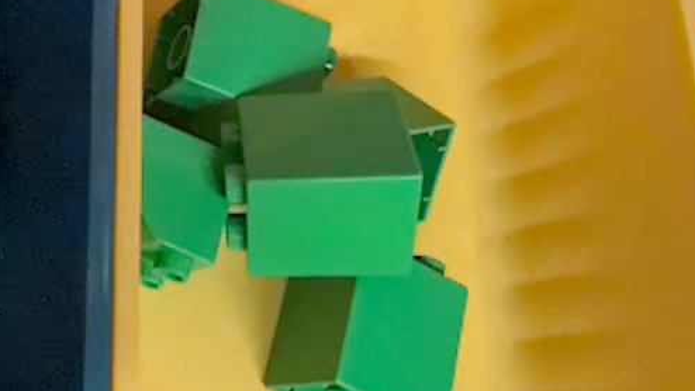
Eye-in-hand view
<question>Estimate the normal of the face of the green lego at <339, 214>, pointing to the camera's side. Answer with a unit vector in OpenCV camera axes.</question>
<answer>[0.12, 0.64, -0.76]</answer>
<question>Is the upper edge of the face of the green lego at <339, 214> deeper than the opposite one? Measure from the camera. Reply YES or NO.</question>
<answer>NO</answer>
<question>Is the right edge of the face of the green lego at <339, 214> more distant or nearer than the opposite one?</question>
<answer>More distant</answer>
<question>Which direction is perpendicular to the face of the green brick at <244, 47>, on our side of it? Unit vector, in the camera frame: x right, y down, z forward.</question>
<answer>[0.53, -0.21, -0.82]</answer>
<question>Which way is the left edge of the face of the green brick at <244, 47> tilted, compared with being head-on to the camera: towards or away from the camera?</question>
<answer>Towards</answer>
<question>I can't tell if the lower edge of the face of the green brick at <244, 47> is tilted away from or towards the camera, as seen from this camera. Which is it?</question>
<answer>Towards</answer>
